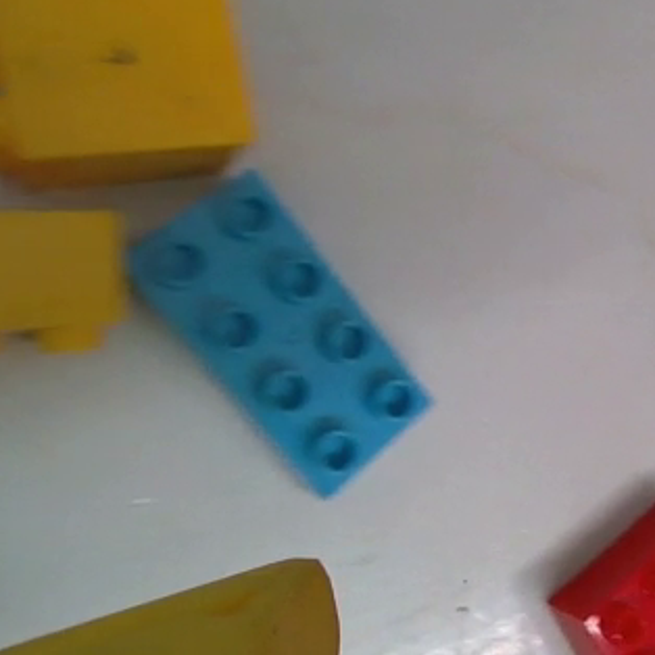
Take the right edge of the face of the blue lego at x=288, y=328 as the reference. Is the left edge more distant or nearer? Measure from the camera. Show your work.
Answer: Normal (right, down, forward): x=0.29, y=-0.02, z=-0.96
Result: nearer
